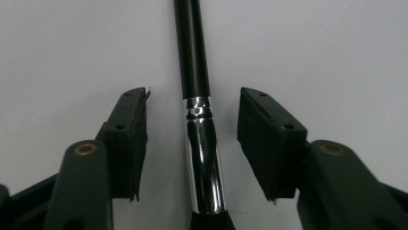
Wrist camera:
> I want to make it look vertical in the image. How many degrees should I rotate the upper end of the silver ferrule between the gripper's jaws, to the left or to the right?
Turn it right by 6°.
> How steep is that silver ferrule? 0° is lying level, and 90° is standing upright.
4°.
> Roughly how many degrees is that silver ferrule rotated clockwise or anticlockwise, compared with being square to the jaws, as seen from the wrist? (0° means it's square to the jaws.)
Anticlockwise by 6°.
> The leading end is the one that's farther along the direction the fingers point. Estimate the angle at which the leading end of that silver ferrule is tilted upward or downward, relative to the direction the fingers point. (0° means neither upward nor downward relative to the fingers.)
Up by 62°.
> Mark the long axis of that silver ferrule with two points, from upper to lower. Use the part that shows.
<196, 97> and <209, 214>
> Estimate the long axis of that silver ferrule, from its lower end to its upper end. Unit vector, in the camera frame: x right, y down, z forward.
(-0.11, -0.99, 0.09)
